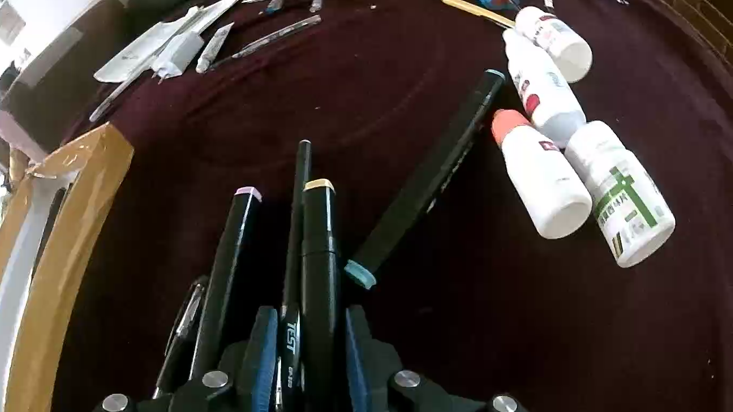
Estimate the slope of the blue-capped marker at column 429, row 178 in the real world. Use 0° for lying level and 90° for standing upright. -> 0 deg
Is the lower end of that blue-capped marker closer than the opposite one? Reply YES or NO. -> YES
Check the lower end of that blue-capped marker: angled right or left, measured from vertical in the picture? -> left
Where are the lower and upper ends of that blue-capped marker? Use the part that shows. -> column 351, row 281 and column 500, row 71
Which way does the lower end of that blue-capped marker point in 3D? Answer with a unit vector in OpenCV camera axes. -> (-0.59, 0.73, -0.33)
